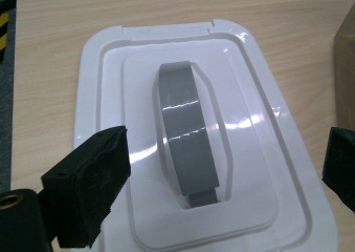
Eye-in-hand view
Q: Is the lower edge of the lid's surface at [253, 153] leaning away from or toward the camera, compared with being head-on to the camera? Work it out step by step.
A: Normal (right, down, forward): [-0.06, -0.49, -0.87]
Result: Toward the camera
